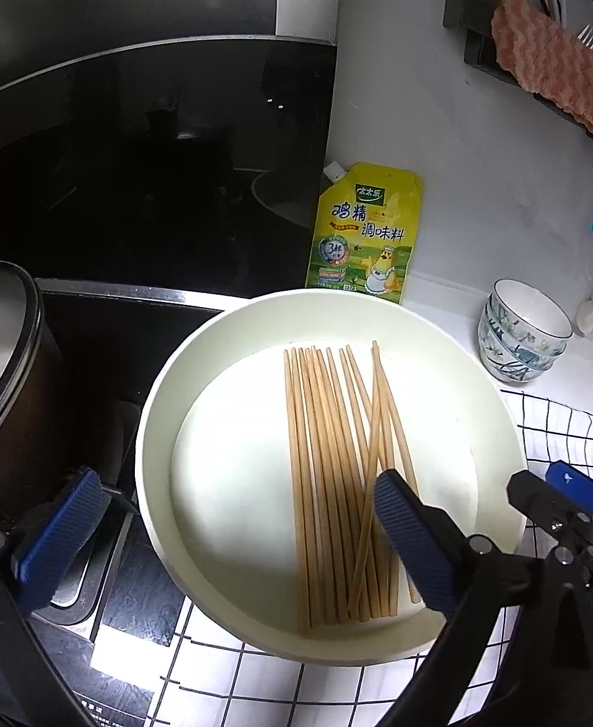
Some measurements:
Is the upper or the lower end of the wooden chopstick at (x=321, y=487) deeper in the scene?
upper
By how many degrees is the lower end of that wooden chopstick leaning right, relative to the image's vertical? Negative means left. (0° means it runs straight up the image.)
6
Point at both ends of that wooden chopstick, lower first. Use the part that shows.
(x=332, y=624) and (x=301, y=349)
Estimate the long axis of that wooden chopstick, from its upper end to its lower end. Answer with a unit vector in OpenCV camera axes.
(0.12, 0.79, -0.61)
